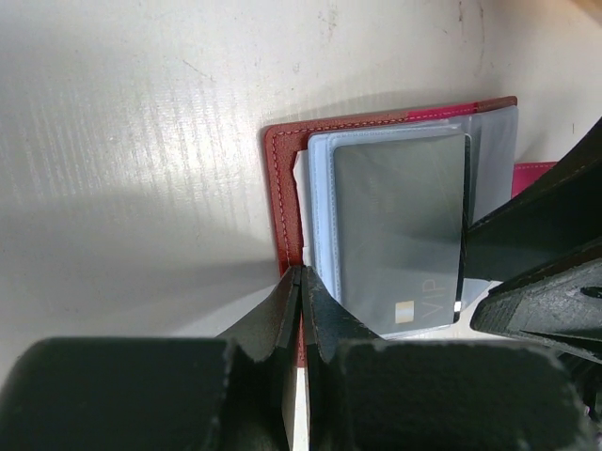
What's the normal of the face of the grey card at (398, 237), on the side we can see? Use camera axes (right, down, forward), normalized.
[0.20, 0.32, -0.93]

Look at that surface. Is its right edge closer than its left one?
no

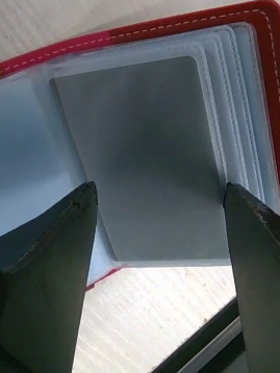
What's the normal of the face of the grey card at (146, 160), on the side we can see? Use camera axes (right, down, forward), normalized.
[-0.27, 0.50, -0.82]

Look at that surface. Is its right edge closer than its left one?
yes

